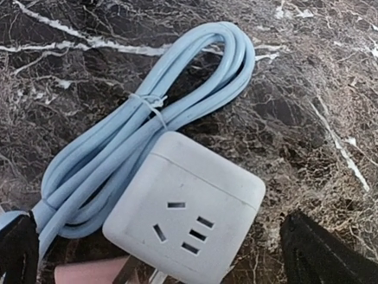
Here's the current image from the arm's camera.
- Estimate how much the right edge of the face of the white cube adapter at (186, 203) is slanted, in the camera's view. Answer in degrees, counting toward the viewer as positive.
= -9
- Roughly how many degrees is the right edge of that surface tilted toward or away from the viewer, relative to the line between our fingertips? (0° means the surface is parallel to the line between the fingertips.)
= 5° away from the viewer
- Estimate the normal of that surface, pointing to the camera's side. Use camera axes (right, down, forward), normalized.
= [0.16, -0.26, -0.95]
